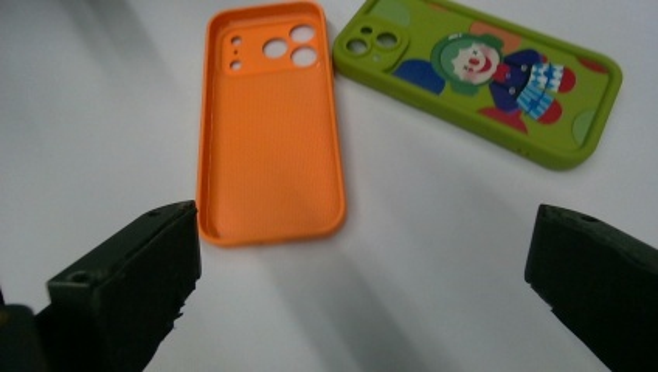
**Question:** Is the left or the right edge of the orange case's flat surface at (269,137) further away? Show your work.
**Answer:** Normal (right, down, forward): [-0.08, -0.37, -0.93]
Result: the left edge

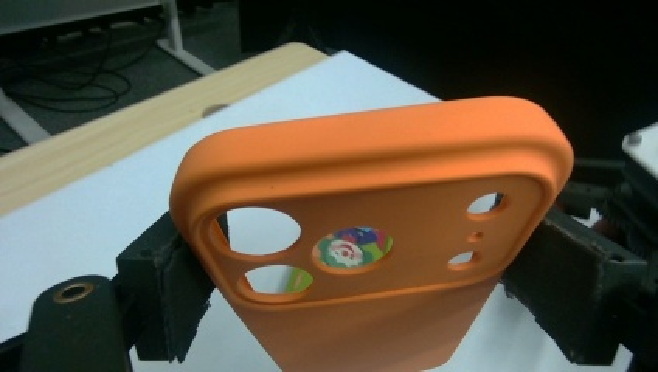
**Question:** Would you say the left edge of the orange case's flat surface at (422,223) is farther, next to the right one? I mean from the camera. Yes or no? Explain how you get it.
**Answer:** Normal (right, down, forward): [0.08, 0.69, -0.72]
Result: no

